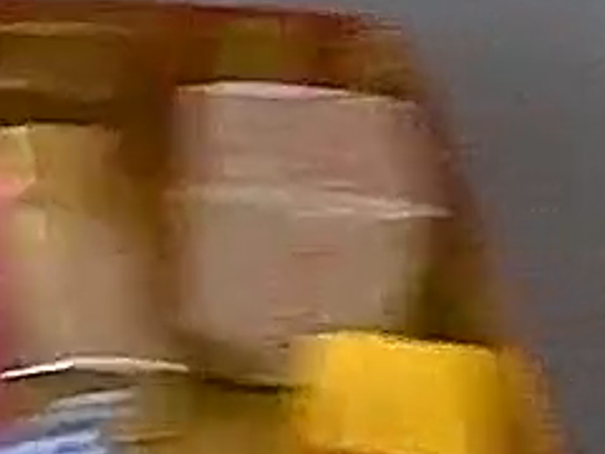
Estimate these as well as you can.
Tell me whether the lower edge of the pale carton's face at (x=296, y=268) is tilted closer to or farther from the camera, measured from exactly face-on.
Farther.
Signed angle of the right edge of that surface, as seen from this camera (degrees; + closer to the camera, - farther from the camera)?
0
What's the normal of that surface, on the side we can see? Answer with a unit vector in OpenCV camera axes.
x=0.01, y=0.44, z=-0.90
